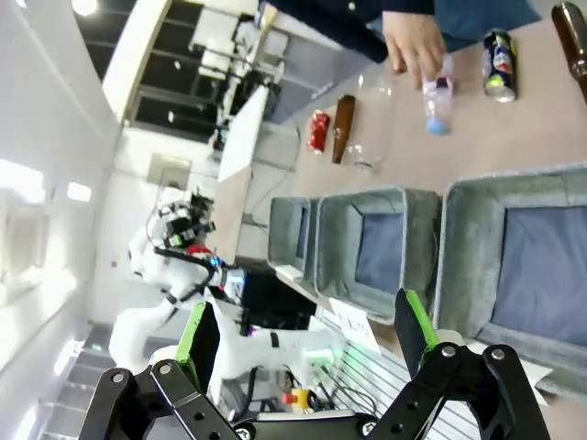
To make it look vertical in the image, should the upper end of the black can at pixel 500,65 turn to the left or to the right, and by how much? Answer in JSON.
{"turn": "none", "degrees": 0}

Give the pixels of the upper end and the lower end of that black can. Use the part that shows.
499,30 and 500,101

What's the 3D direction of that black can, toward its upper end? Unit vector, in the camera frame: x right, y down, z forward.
[0.20, -0.98, -0.02]

